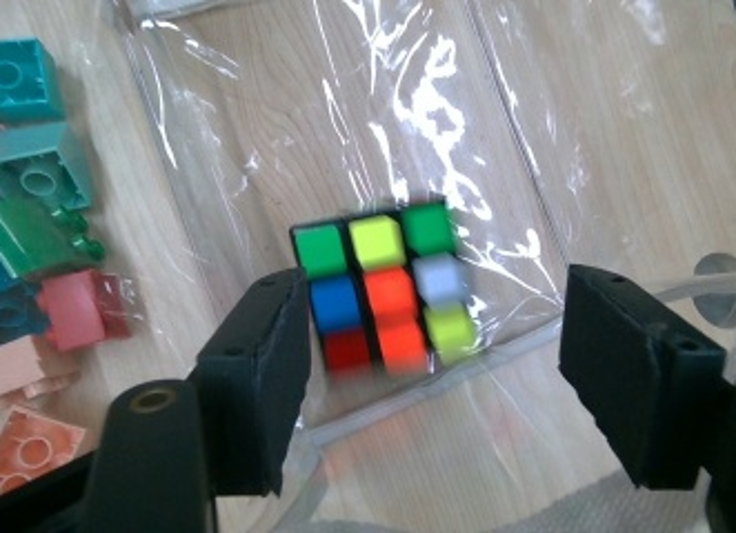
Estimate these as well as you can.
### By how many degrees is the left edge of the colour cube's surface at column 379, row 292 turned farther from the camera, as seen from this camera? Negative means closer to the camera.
-4

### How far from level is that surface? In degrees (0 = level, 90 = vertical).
8°

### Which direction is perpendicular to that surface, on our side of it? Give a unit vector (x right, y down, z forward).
[0.04, -0.01, -1.00]

